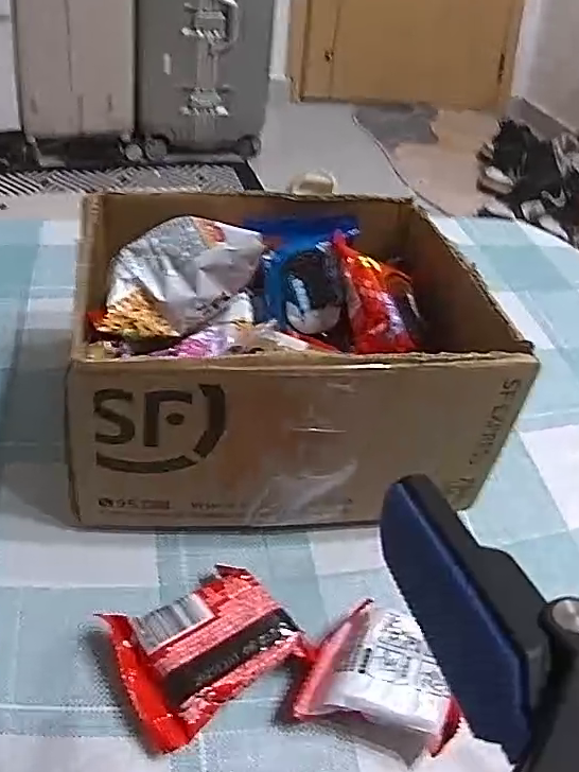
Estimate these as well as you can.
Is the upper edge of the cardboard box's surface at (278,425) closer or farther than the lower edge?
Closer.
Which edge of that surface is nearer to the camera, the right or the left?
The left edge.
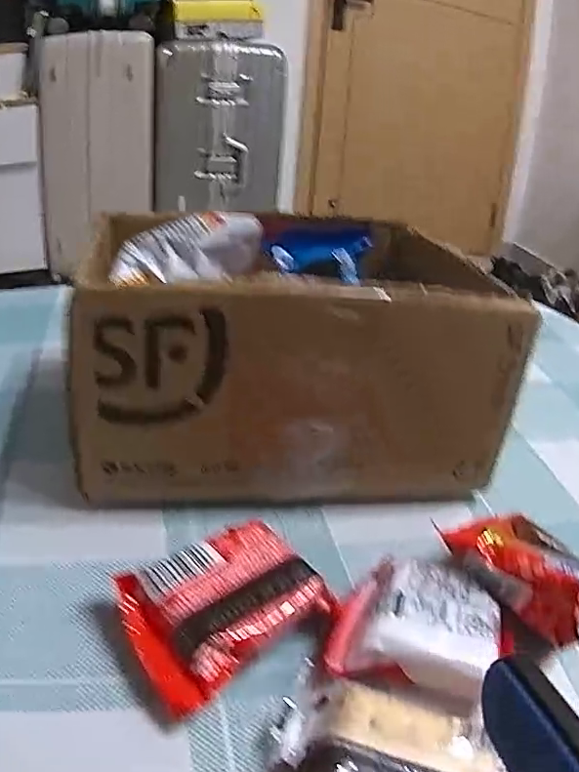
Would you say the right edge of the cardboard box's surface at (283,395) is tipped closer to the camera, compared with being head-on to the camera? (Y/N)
N
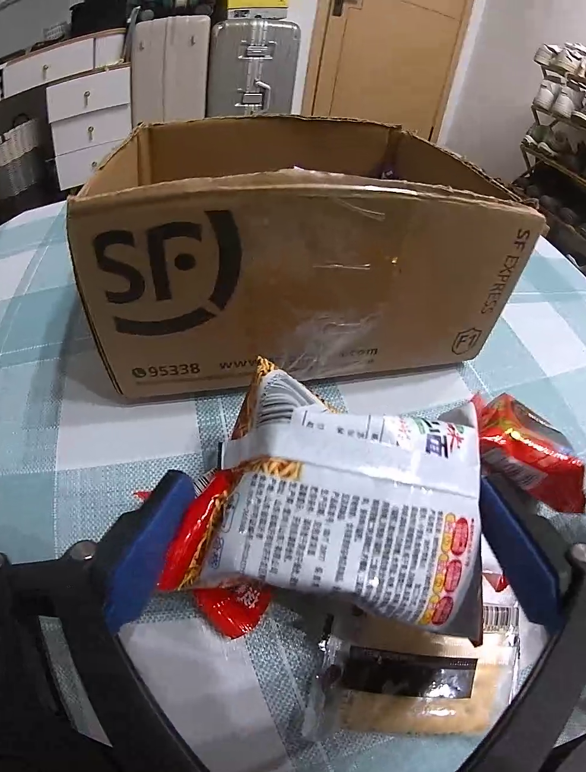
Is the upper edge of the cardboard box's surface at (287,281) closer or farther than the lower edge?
Closer.
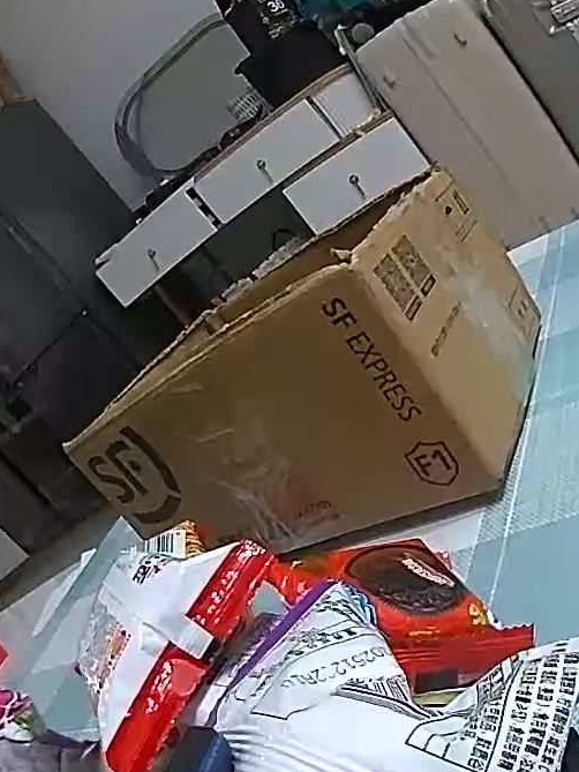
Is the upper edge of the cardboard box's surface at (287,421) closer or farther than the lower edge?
Closer.
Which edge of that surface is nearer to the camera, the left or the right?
The right edge.
